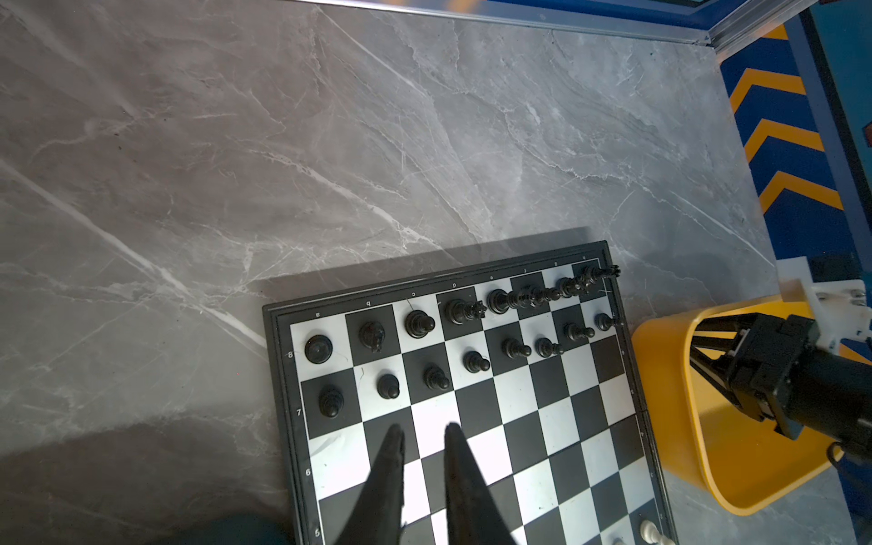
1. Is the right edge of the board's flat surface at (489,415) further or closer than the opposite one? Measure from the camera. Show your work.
Normal (right, down, forward): (0.36, -0.14, -0.92)
Result: Further.
